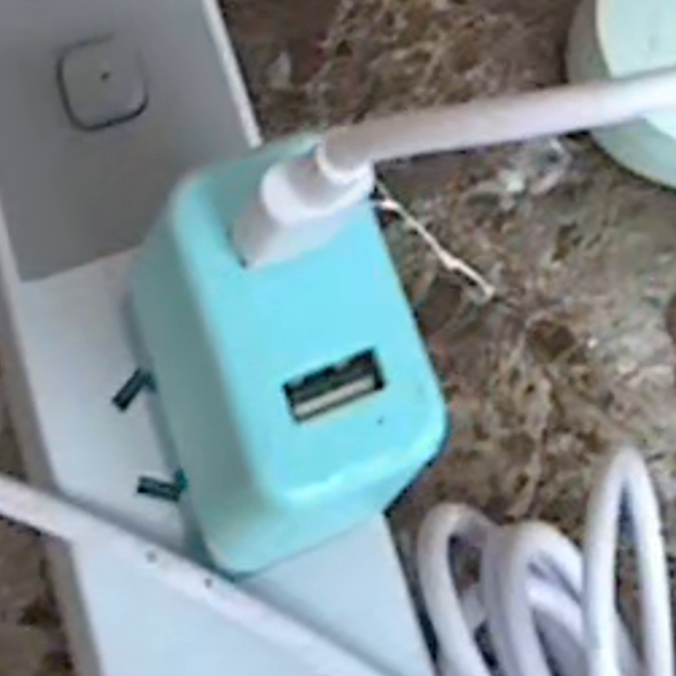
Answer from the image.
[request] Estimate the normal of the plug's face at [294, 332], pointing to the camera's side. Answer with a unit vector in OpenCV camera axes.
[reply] (0.24, -0.22, -0.94)
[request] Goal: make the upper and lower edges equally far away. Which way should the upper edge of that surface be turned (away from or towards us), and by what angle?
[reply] Turn it towards us by 13 deg
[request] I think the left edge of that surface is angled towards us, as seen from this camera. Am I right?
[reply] Yes
